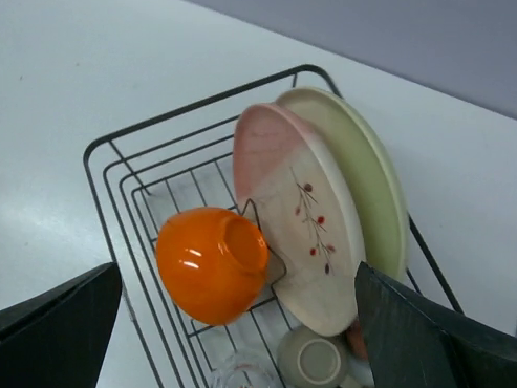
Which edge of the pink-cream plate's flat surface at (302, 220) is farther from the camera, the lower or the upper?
The lower edge.
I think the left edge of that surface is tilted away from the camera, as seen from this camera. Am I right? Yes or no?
Yes.
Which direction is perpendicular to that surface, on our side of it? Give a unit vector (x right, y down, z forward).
[-0.88, 0.26, -0.39]
